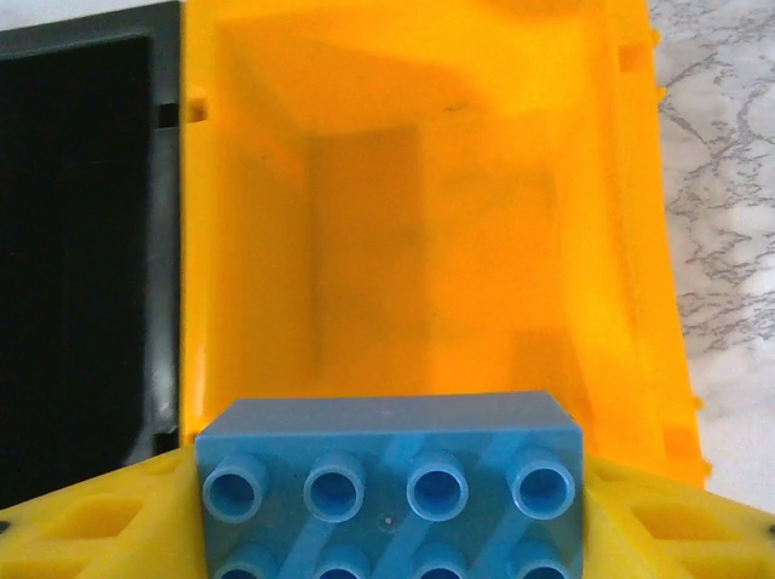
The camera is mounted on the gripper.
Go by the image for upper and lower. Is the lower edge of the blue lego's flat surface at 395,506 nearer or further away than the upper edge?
further away
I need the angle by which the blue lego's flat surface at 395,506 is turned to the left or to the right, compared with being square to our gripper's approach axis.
left by 3 degrees
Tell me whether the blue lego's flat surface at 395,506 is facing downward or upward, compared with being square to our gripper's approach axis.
up
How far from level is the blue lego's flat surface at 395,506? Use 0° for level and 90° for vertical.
10 degrees
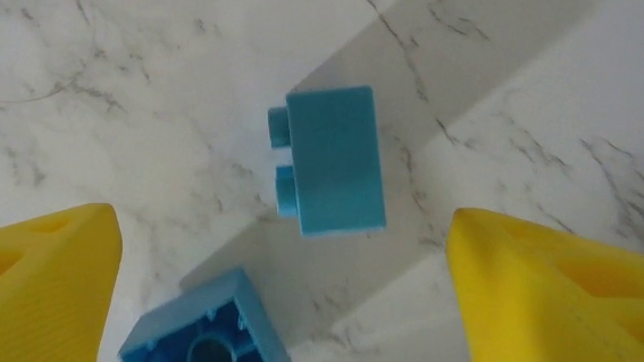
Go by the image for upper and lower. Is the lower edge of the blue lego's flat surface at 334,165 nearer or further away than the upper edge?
further away
